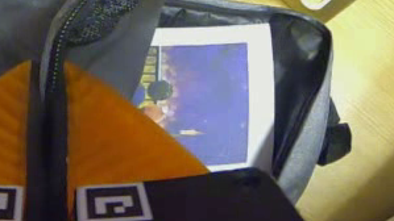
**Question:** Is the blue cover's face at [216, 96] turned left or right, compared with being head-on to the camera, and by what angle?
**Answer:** Right by 16 degrees

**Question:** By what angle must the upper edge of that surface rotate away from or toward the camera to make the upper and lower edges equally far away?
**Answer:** Turn it toward the camera by 3 degrees

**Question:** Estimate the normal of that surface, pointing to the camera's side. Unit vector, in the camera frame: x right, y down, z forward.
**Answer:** x=0.23, y=0.00, z=-0.97

